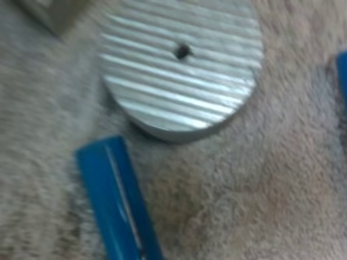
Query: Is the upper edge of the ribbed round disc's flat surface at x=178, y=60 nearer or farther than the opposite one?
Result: farther
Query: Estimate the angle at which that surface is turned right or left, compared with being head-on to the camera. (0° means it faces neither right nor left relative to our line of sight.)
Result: left by 1°
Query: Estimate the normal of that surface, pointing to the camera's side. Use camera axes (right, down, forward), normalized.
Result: x=-0.03, y=-0.19, z=-0.98
